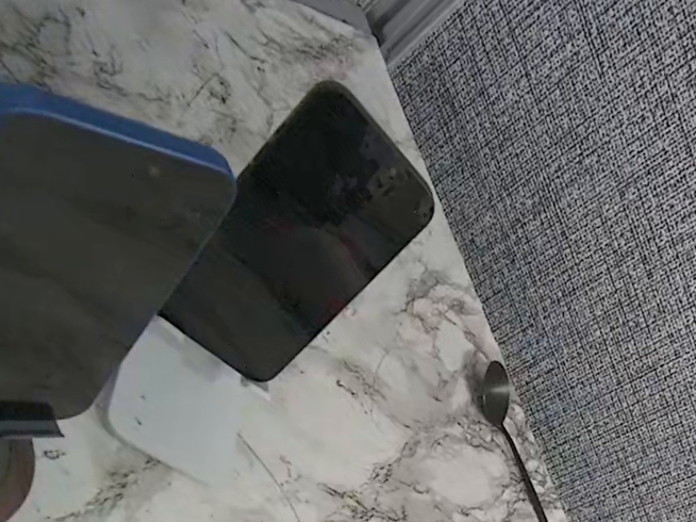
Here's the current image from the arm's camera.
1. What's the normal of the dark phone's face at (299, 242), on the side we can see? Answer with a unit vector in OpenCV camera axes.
(0.01, 0.47, -0.88)
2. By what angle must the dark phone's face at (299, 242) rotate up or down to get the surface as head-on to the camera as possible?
Turn it 27° up.
